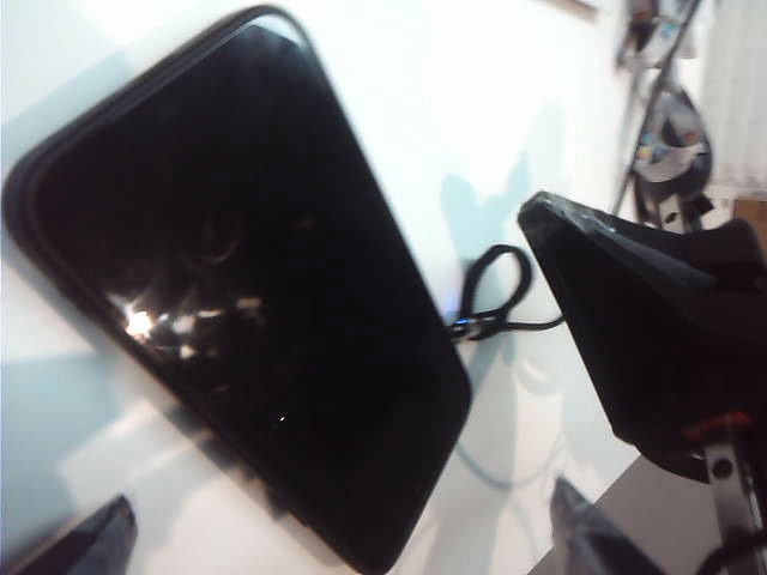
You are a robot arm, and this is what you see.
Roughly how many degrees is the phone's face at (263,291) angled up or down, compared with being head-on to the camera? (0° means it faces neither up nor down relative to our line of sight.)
11 deg down
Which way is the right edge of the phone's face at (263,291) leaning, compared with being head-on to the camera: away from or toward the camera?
Away from the camera
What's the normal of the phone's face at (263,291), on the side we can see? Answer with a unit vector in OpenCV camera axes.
[0.78, 0.14, -0.60]
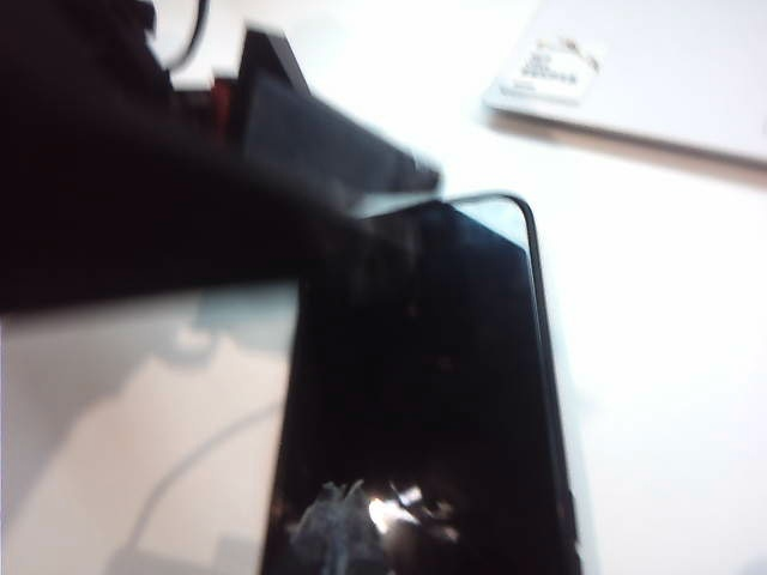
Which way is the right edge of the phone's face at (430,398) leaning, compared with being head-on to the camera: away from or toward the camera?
Toward the camera
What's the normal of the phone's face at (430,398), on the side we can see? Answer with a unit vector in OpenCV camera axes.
[-0.31, -0.47, -0.83]
